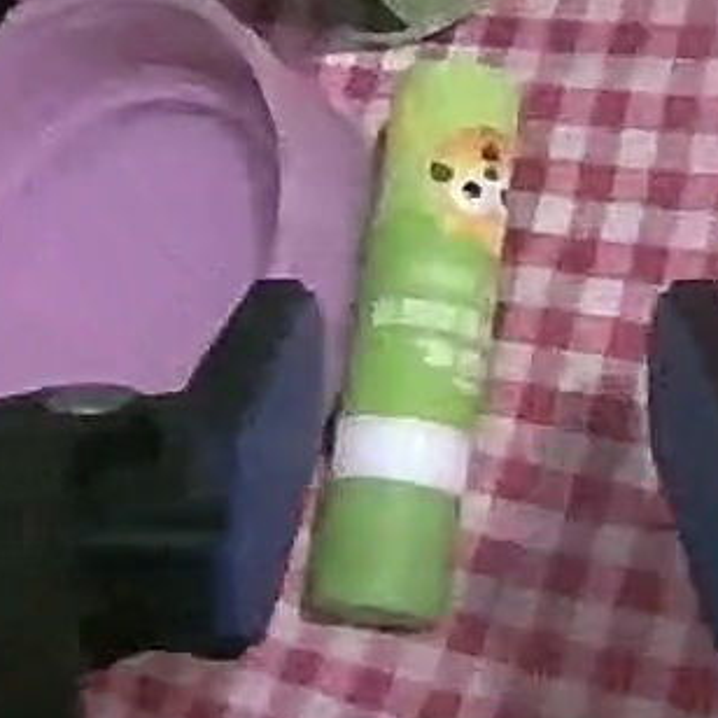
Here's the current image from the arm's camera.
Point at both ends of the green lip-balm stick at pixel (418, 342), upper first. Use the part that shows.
(460, 52) and (377, 631)
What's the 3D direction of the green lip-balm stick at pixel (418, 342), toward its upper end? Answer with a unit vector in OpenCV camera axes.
(0.15, -0.96, 0.23)
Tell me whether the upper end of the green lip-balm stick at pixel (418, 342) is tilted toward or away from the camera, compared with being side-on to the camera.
Away from the camera.
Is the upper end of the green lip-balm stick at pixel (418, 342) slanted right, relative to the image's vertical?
Yep.
